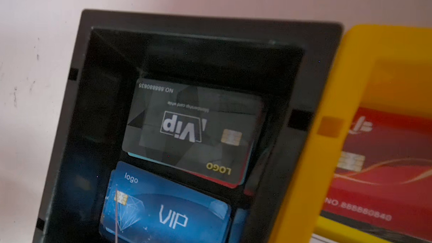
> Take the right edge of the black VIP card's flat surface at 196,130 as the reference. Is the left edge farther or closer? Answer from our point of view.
Farther.
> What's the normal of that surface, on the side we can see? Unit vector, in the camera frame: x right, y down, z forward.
[-0.08, -0.10, -0.99]
